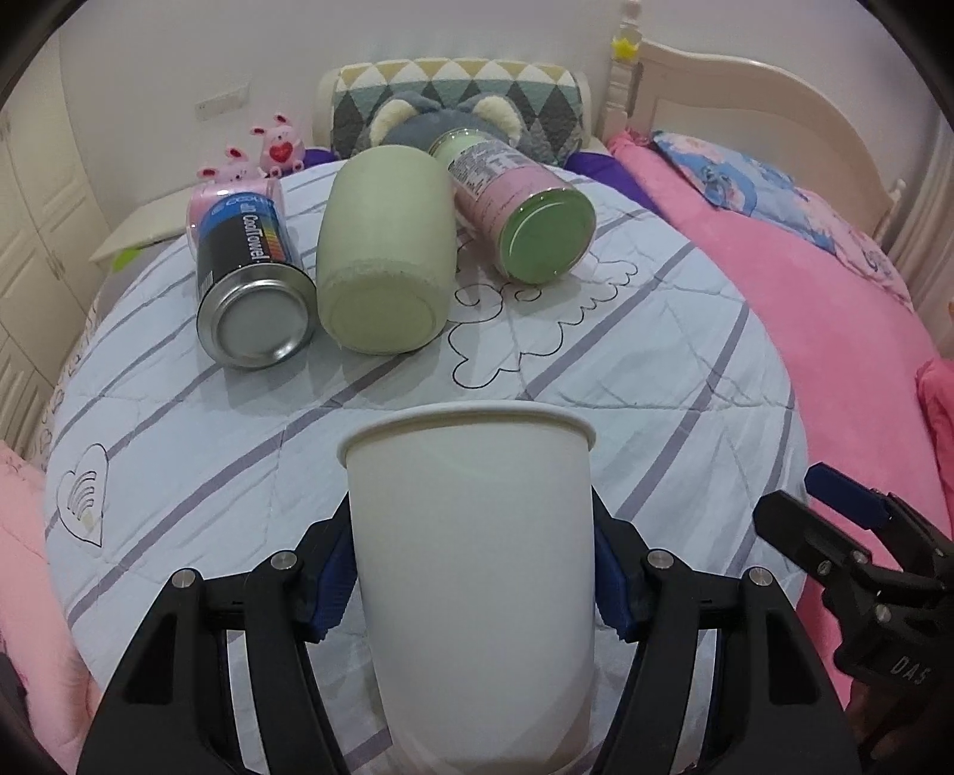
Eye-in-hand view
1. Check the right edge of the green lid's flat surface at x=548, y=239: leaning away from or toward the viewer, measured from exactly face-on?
Away
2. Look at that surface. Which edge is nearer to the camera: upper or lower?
Upper
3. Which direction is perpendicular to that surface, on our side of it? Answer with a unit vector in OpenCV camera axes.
[0.39, 0.76, -0.52]
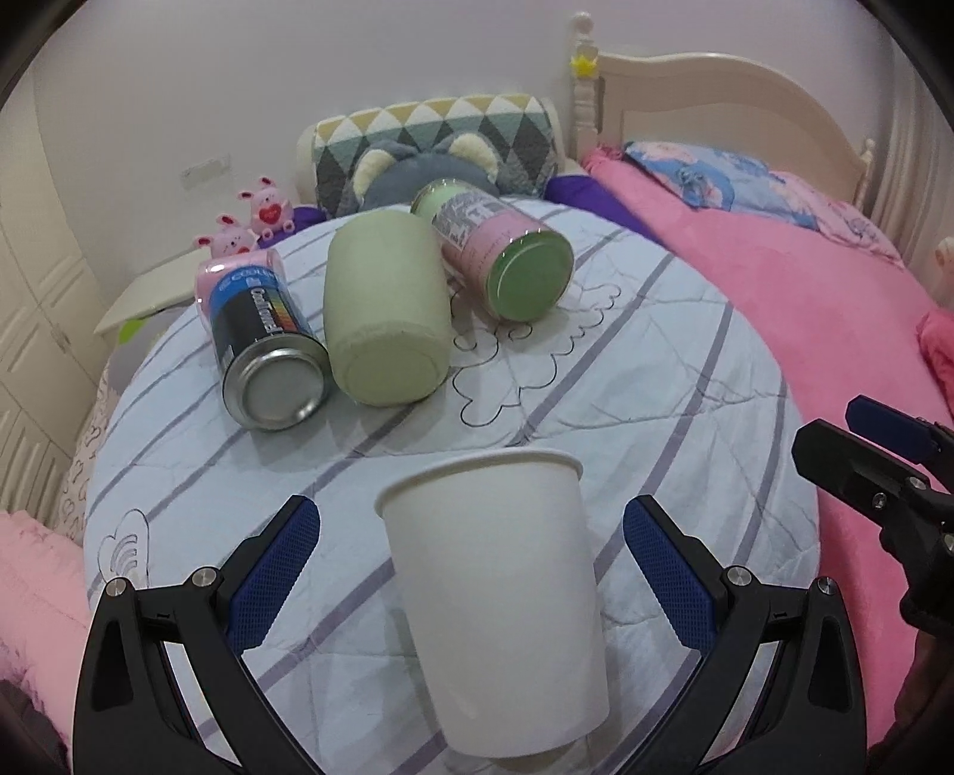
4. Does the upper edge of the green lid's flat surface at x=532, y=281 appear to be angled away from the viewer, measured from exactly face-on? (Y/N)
N
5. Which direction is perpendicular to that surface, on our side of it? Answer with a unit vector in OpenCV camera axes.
[0.46, 0.65, -0.61]
